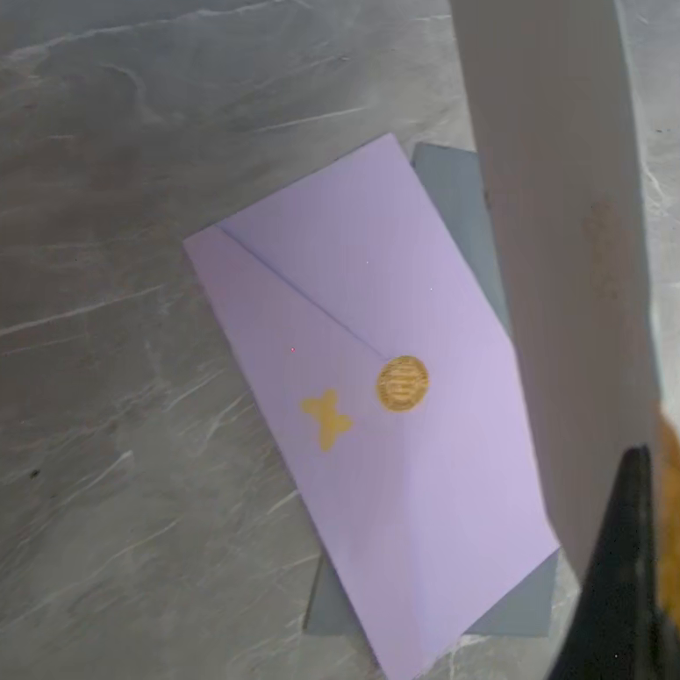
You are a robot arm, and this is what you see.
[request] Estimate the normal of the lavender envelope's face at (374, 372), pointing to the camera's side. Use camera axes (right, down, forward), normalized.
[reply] [-0.25, -0.07, -0.97]
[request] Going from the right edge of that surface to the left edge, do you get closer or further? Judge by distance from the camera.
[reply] Further
